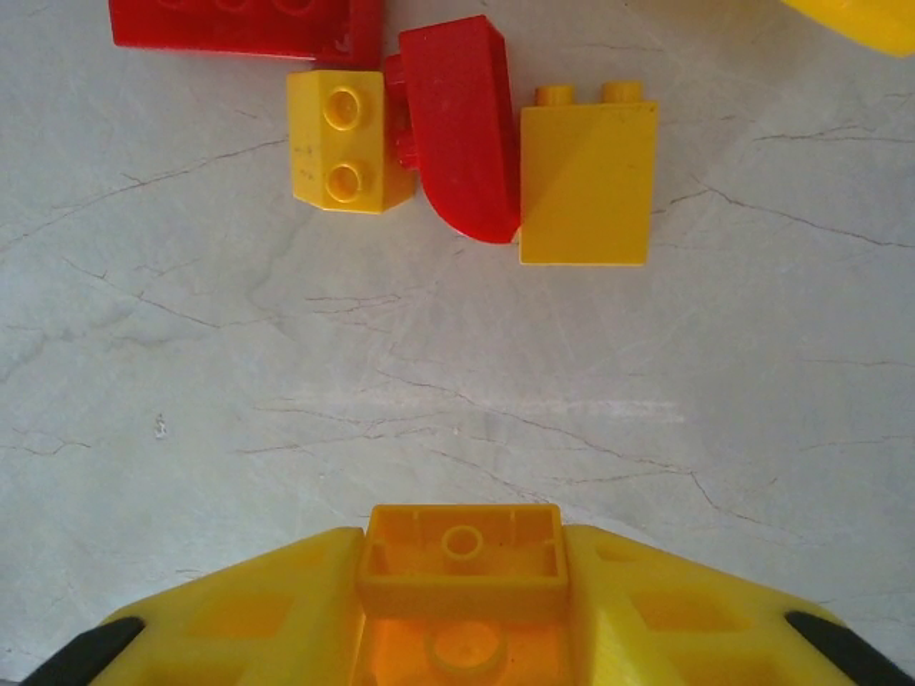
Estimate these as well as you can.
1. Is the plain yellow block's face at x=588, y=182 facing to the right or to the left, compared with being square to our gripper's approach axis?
left
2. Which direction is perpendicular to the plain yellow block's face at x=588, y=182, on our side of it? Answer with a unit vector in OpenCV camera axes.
(-0.16, 0.36, -0.92)
